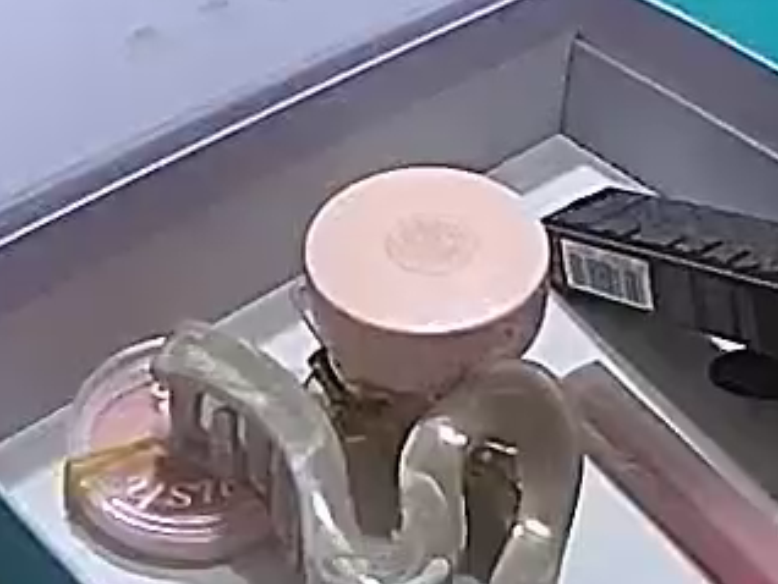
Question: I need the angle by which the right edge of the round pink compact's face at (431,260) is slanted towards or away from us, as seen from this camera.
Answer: Away by 1°.

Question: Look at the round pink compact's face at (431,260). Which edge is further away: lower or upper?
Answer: Upper.

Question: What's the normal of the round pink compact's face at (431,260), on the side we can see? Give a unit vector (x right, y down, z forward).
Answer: x=-0.01, y=-0.70, z=-0.71

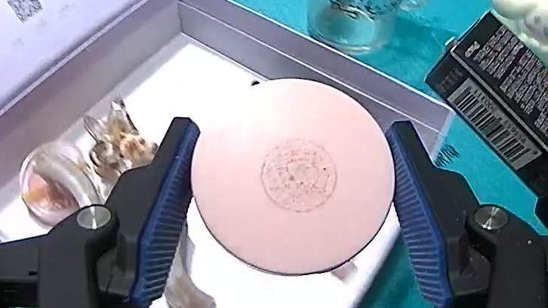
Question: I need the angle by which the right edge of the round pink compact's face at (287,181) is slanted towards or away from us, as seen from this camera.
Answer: Away by 6°.

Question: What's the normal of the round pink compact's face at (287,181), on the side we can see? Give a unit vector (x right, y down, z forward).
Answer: x=0.07, y=-0.23, z=-0.97

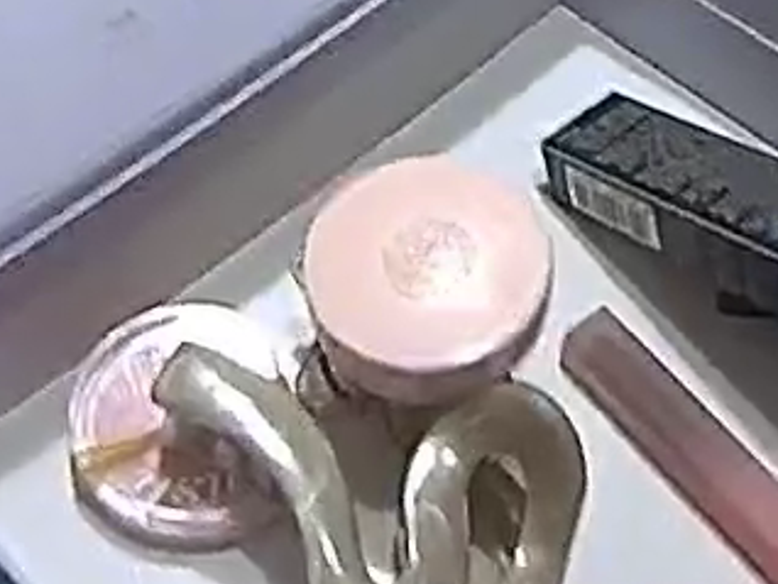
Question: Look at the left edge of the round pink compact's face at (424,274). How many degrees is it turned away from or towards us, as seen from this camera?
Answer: Away by 2°.

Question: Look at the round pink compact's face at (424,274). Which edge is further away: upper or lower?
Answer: Upper.

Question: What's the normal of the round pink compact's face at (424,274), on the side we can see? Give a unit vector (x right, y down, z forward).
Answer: x=-0.05, y=-0.47, z=-0.88

